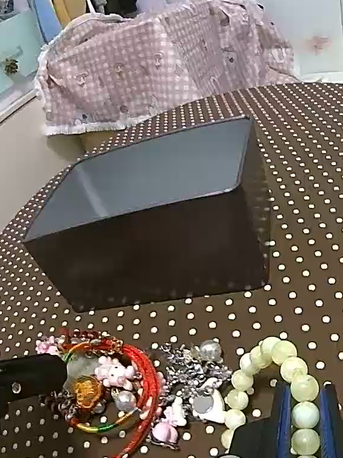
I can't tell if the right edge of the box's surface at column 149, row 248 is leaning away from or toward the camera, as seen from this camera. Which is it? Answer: toward
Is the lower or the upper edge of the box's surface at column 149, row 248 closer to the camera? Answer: upper
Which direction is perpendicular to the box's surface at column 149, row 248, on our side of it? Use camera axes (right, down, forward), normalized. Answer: [-0.19, 0.63, -0.75]
